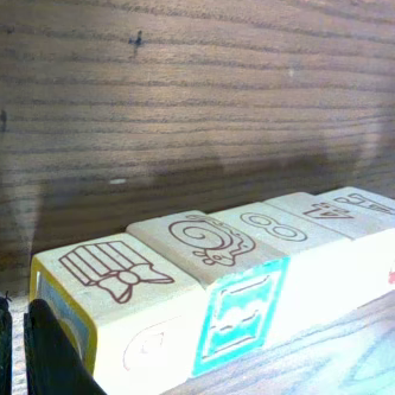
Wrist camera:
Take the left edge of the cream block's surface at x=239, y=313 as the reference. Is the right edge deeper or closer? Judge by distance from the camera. deeper
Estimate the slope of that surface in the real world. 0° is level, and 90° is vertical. 2 degrees
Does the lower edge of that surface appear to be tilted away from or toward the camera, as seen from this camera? away
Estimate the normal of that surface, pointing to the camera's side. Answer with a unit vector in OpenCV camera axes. (0.75, 0.31, -0.58)
